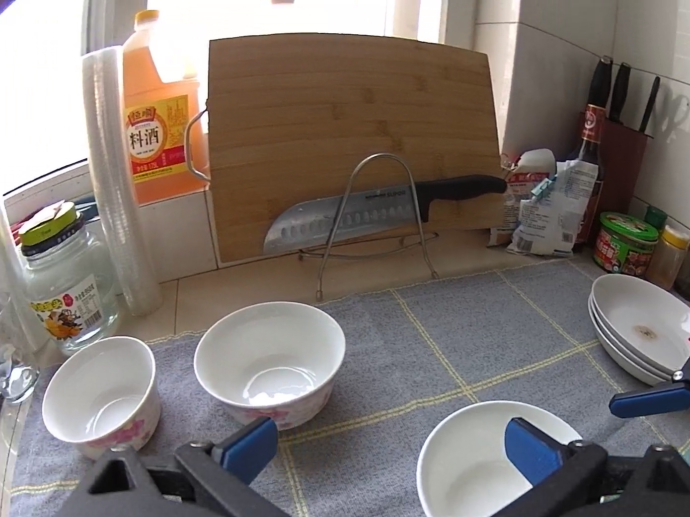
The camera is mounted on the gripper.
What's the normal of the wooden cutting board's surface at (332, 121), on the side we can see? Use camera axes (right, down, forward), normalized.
x=0.29, y=0.07, z=-0.95
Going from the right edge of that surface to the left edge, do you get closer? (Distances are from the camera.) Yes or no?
Yes.
